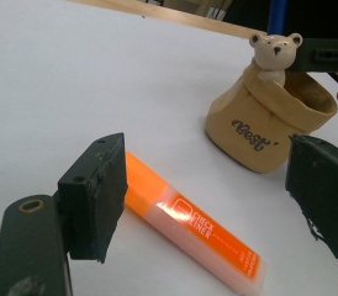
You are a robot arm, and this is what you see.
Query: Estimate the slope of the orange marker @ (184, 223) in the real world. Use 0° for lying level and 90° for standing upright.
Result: 3 degrees
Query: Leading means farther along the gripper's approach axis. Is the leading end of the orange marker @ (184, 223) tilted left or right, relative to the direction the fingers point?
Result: Left
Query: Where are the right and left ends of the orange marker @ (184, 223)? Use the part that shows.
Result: (262, 288) and (115, 164)
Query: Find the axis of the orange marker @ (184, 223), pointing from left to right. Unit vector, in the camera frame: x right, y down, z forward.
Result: x=0.77, y=0.63, z=-0.10
